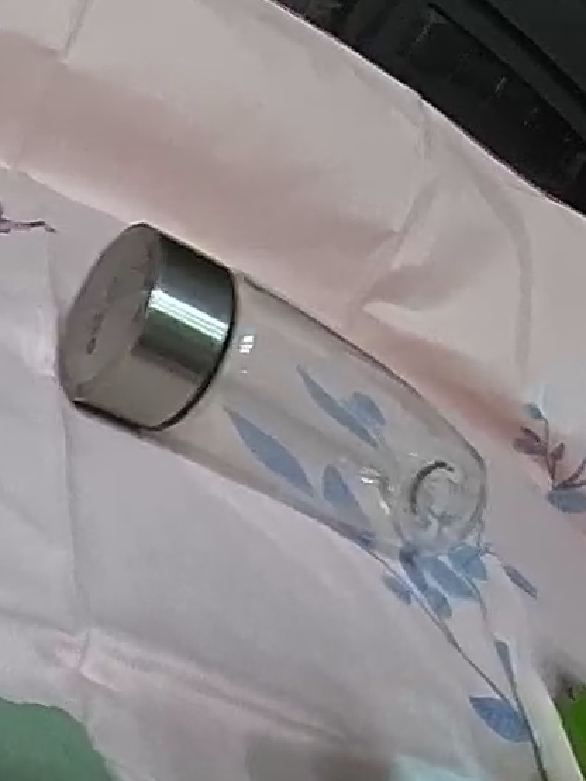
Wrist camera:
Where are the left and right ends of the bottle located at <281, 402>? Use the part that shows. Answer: <73, 299> and <475, 529>
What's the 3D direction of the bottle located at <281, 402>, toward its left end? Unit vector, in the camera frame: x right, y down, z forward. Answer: (-0.67, -0.37, -0.64)
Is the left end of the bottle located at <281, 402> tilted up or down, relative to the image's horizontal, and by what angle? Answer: 30 degrees up
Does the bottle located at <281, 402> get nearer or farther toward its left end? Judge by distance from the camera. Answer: nearer
